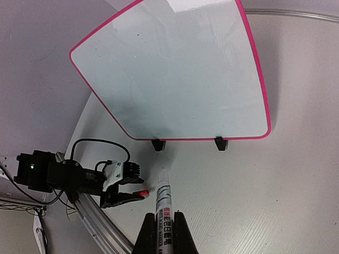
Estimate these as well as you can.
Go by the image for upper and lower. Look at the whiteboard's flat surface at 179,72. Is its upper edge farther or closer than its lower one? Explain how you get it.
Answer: Normal (right, down, forward): (-0.38, 0.74, -0.56)
Result: closer
